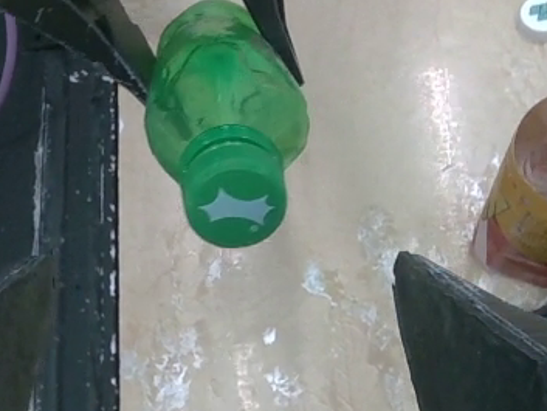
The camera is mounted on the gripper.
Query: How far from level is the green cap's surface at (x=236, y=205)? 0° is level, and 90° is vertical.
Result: 46 deg
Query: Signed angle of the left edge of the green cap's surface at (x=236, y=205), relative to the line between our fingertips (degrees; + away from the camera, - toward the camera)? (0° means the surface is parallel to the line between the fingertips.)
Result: 0
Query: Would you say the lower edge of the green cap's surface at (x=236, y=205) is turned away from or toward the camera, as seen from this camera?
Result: Away
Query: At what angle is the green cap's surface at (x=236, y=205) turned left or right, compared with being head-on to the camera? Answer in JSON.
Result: {"direction": "right", "degrees": 1}
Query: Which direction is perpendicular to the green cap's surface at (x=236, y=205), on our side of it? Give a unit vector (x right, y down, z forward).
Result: x=0.06, y=0.46, z=-0.89
